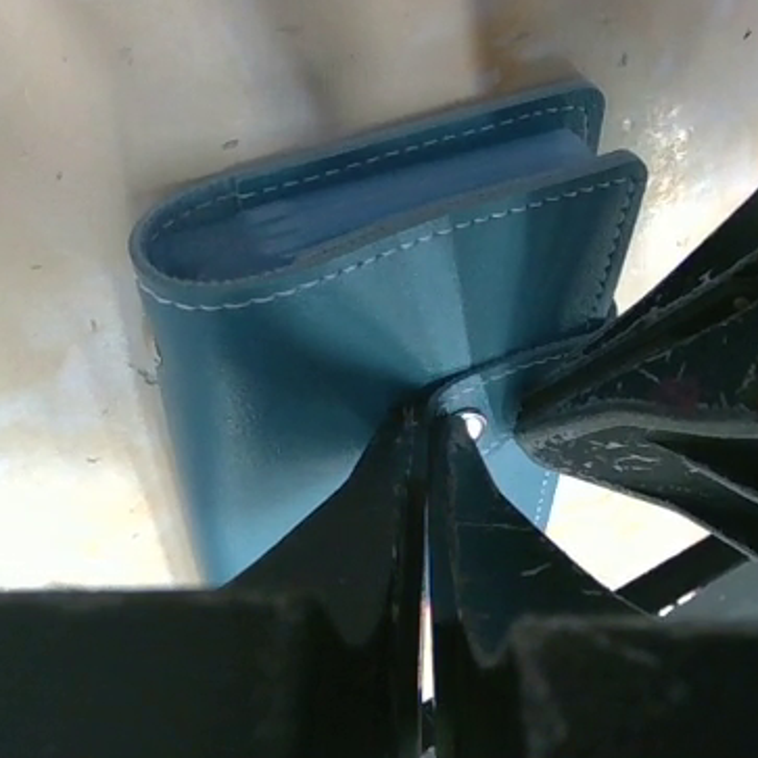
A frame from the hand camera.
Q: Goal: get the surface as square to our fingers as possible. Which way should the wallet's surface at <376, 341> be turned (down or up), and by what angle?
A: Turn it 8 degrees down.
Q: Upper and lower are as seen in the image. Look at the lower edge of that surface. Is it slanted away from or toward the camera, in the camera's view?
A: Away from the camera.
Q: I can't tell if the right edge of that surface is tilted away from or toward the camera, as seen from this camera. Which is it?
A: Away from the camera.
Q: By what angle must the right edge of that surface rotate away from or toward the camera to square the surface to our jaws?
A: Turn it 24 degrees toward the camera.
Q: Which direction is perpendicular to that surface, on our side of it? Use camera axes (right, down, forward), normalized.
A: x=0.38, y=0.65, z=-0.66
